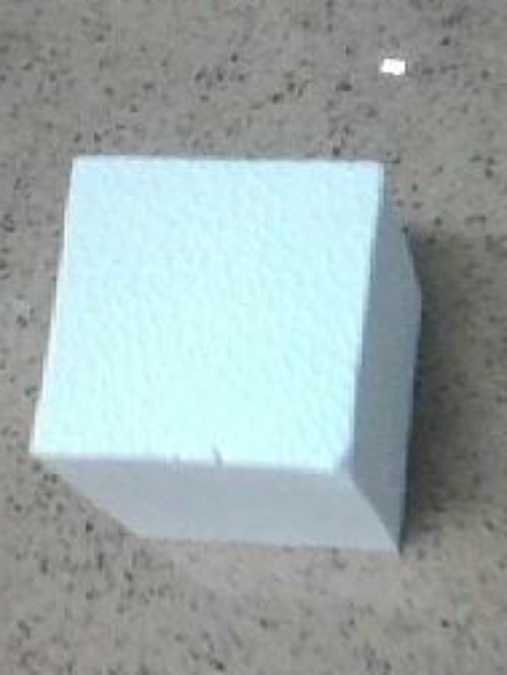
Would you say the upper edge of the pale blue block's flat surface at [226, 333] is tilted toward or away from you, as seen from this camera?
away
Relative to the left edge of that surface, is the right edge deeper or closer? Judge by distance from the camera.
closer
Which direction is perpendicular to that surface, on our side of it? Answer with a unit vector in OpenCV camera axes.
(-0.23, -0.38, -0.90)
